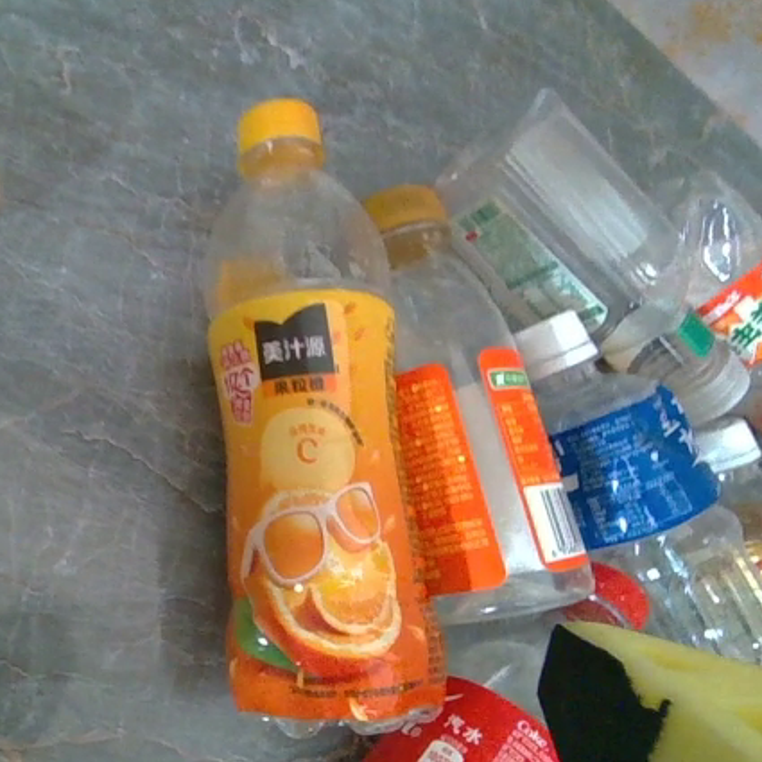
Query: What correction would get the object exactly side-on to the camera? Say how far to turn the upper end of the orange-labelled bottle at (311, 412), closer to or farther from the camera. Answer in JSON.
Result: {"turn": "closer", "degrees": 16}
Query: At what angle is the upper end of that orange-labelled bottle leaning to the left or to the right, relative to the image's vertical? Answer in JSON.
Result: {"direction": "left", "degrees": 6}
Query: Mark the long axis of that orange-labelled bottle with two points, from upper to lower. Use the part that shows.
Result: (277, 100) and (344, 733)
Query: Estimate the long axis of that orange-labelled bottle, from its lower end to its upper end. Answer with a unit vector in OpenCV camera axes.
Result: (-0.13, -0.96, 0.26)
